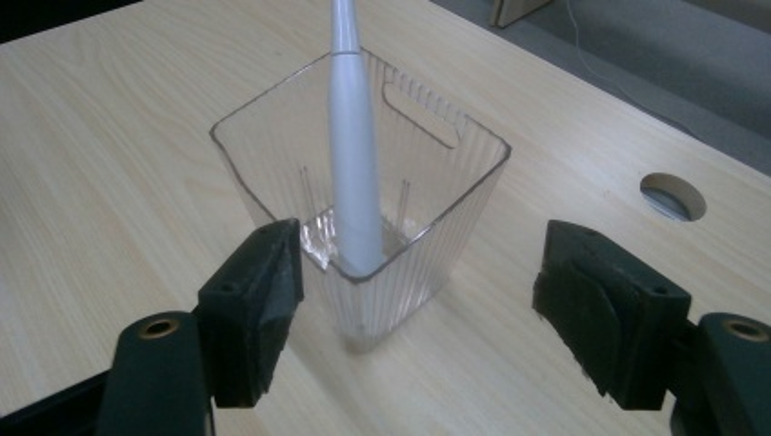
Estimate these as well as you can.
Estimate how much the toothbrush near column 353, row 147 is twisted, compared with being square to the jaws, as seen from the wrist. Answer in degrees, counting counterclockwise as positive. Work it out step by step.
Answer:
Ends: upper column 341, row 0; lower column 364, row 278
Axis, lower to upper (right, down, forward): x=-0.08, y=-0.99, z=-0.11
Fingers: x=-0.01, y=-0.31, z=0.95
Result: 5
